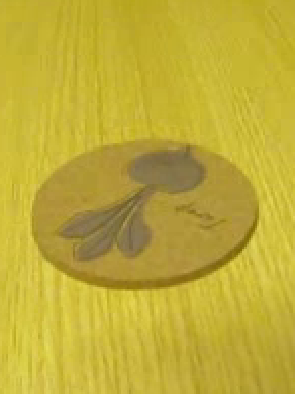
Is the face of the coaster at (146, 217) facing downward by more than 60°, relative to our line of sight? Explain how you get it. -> Normal (right, down, forward): (-0.11, -0.76, -0.64)
Result: no
